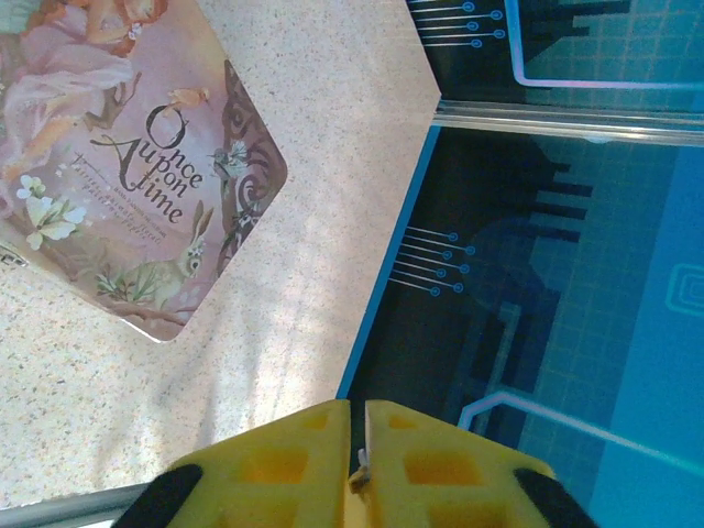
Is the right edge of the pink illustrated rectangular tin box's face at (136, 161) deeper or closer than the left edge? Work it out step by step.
Normal (right, down, forward): (0.84, 0.23, -0.49)
Result: deeper
